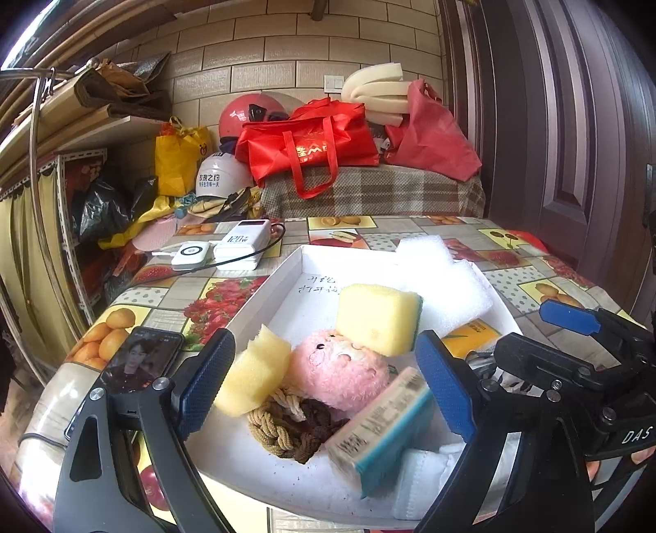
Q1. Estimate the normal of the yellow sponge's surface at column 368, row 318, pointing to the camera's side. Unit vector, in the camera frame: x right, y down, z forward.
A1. x=-0.68, y=-0.12, z=-0.73

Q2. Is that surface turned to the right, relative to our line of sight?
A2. No.

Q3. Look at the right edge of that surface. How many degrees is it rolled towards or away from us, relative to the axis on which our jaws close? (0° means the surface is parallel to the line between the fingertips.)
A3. Towards by 44 degrees.

